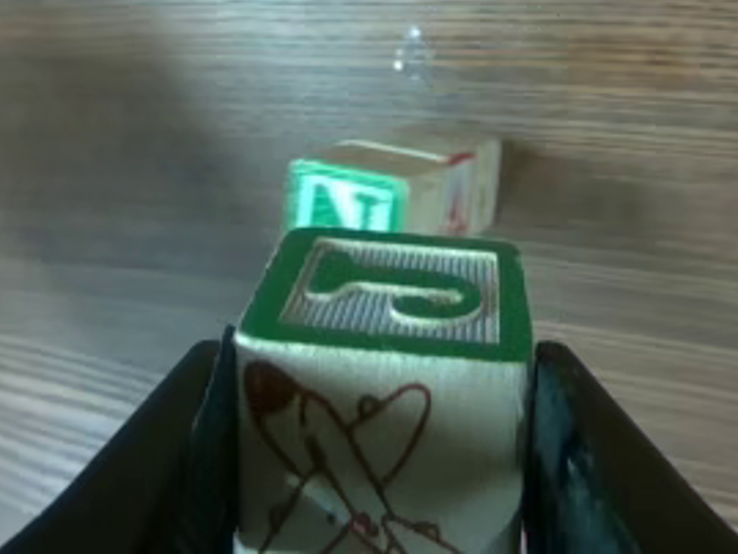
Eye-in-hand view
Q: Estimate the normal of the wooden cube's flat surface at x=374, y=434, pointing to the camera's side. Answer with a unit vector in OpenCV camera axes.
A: [-0.09, 0.42, -0.90]
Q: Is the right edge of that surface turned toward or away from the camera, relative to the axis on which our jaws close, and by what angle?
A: Toward the camera by 4 degrees
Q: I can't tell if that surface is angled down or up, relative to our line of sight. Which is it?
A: Down
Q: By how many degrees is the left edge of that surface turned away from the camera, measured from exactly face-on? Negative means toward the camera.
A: 6
